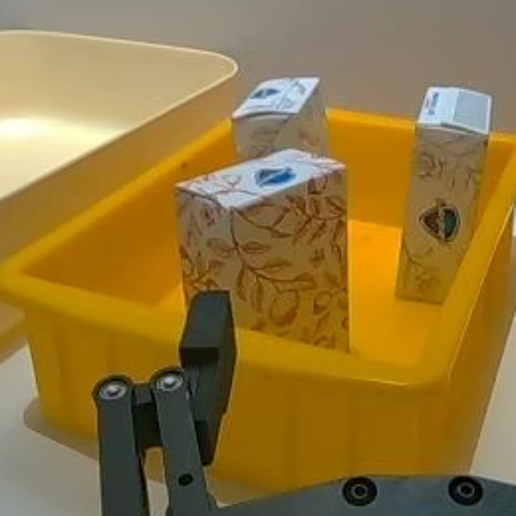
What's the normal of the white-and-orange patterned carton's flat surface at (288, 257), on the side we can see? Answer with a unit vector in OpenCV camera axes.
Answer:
x=0.56, y=0.38, z=-0.73
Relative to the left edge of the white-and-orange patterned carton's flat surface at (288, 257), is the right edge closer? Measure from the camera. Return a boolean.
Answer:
False
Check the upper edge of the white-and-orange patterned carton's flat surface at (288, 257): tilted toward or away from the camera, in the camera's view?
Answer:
Toward
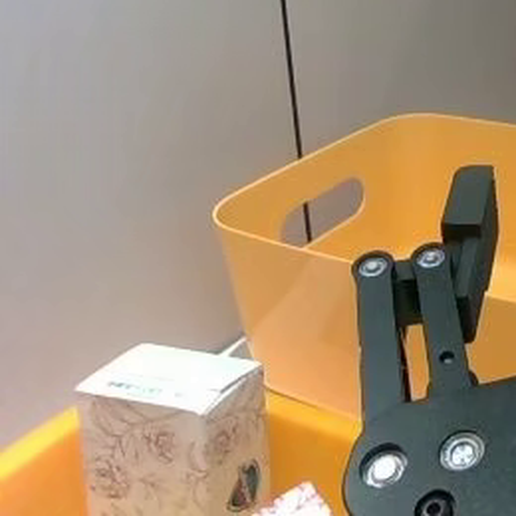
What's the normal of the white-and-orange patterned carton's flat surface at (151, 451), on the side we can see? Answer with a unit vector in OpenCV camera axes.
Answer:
x=-0.57, y=0.43, z=-0.70
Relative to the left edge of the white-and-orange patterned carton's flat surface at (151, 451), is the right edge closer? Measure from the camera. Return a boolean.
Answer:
True
